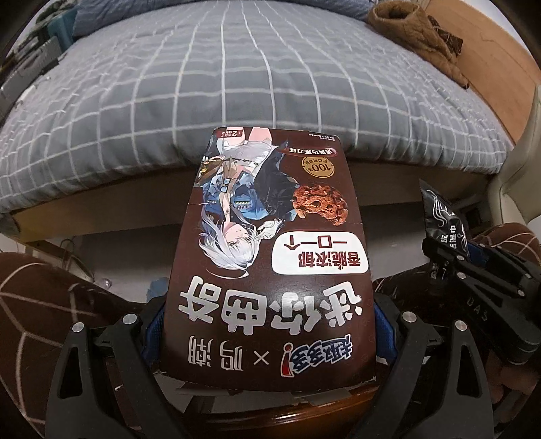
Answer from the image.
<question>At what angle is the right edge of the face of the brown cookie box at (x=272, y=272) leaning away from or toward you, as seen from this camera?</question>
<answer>3° away</answer>
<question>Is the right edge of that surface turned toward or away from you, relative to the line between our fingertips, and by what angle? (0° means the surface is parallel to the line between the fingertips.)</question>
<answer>1° away</answer>
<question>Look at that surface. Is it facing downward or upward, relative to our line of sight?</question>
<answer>Up</answer>
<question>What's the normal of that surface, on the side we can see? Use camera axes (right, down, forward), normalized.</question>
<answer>(0.03, -0.51, -0.86)</answer>
